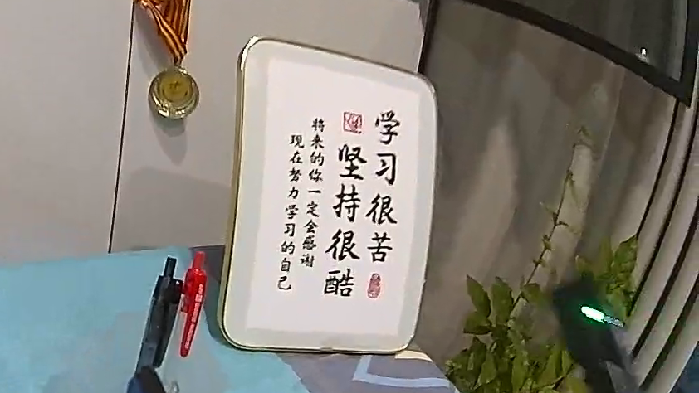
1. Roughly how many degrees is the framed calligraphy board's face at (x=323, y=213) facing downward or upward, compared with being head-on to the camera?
3 degrees downward
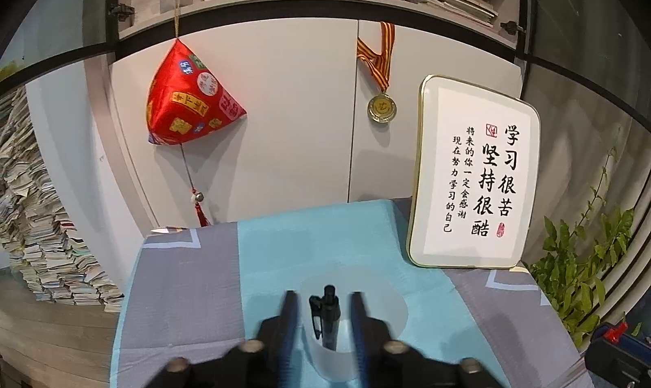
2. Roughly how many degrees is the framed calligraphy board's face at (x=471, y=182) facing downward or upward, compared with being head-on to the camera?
7 degrees downward
